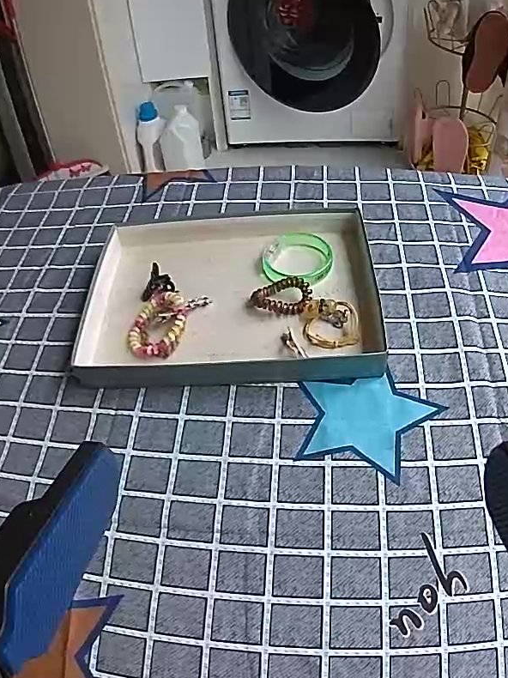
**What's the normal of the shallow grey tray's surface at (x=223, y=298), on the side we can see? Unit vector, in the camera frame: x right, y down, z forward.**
[-0.10, -0.63, -0.77]

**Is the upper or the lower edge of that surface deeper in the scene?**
upper

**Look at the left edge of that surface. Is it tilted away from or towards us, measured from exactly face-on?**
away

